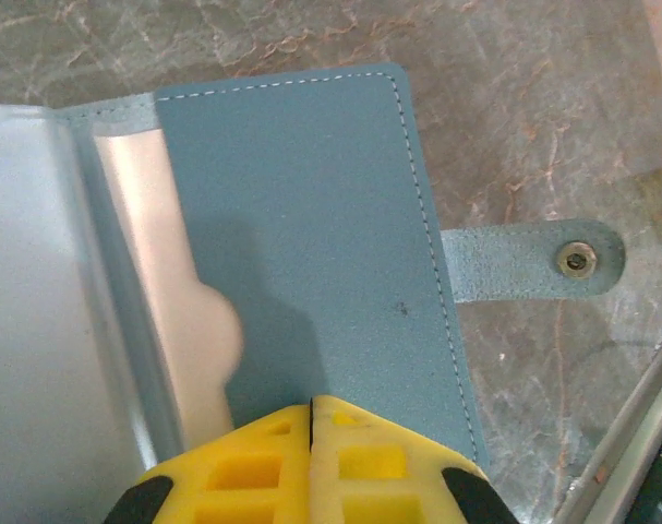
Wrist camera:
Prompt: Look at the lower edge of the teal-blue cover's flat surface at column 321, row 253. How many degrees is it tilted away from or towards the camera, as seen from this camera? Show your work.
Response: Normal (right, down, forward): [0.28, -0.02, -0.96]
Result: Towards by 2°.

